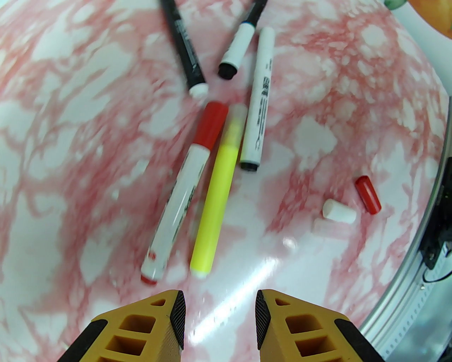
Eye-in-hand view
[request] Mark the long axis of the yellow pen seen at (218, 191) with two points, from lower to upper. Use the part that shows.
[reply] (197, 277) and (239, 104)
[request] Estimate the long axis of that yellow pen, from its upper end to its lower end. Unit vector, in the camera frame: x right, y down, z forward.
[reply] (-0.23, 0.96, -0.14)
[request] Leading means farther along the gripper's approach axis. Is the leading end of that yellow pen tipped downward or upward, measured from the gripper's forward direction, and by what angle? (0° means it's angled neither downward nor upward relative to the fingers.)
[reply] 56 degrees up
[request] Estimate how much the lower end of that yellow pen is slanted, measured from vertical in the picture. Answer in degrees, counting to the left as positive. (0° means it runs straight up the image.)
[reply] 14
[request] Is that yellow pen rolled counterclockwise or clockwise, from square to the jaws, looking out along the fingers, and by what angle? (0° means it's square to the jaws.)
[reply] 17 degrees CW
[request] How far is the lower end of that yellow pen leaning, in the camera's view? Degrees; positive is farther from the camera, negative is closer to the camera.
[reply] -6
